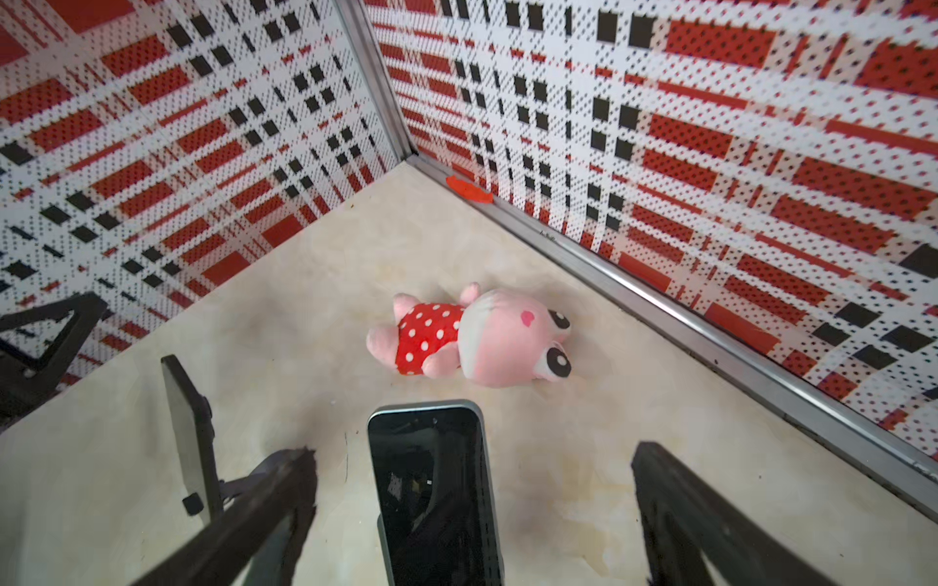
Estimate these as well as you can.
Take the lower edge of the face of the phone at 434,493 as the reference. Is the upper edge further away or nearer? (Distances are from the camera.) nearer
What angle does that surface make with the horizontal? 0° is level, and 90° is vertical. 43 degrees
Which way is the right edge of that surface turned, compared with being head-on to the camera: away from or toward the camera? toward the camera
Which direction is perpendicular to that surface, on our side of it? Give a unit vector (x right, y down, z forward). (-0.17, 0.13, -0.98)
